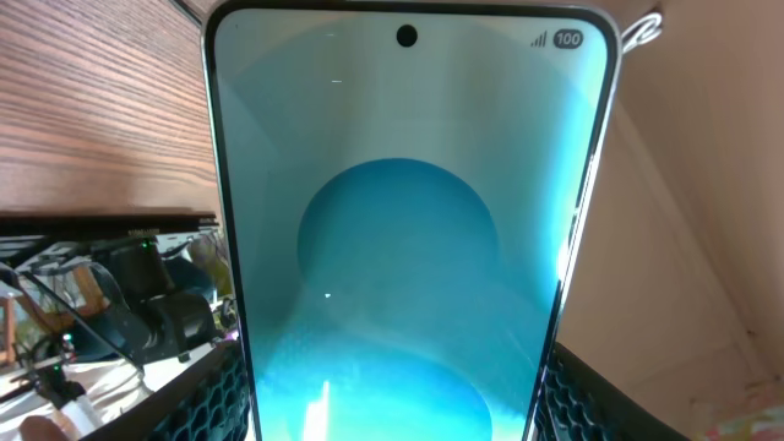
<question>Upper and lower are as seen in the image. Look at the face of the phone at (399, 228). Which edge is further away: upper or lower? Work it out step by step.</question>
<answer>Normal (right, down, forward): (-0.02, 0.35, -0.94)
Result: Lower</answer>
